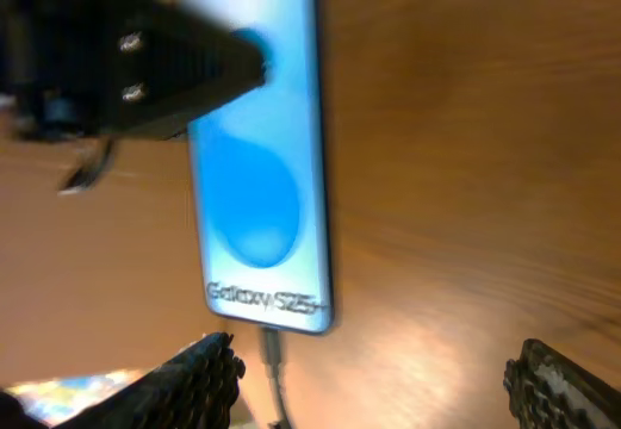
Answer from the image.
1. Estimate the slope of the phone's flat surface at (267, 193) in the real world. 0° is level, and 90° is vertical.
28 degrees
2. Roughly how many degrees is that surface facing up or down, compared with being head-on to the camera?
down by 8 degrees
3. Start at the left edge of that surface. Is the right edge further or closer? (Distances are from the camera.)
closer
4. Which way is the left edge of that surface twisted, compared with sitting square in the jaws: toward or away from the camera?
away
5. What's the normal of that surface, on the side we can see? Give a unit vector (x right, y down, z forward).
(-0.61, 0.14, -0.78)
